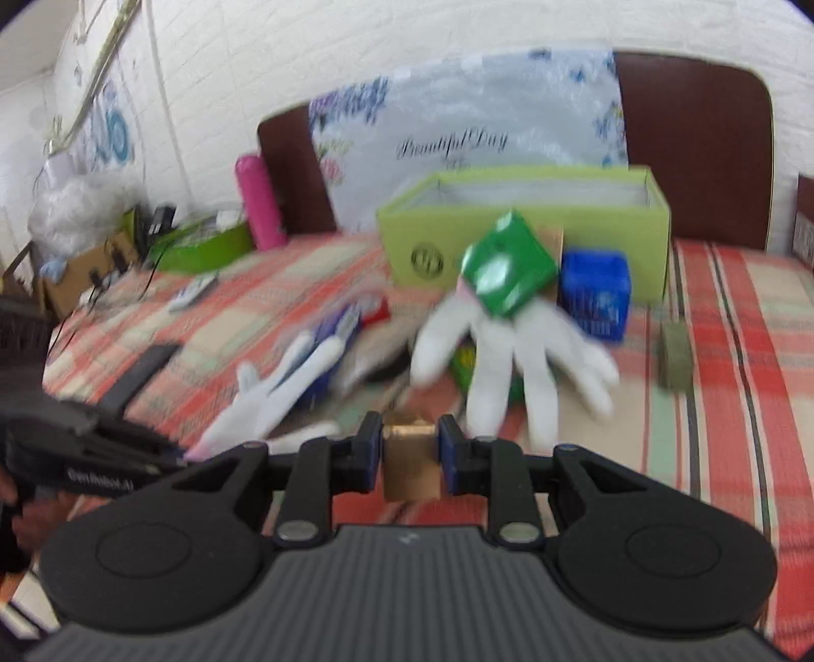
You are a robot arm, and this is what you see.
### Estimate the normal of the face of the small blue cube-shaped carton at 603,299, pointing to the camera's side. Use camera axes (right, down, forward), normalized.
[-0.44, 0.56, -0.70]

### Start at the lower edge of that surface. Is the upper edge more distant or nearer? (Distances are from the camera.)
Nearer

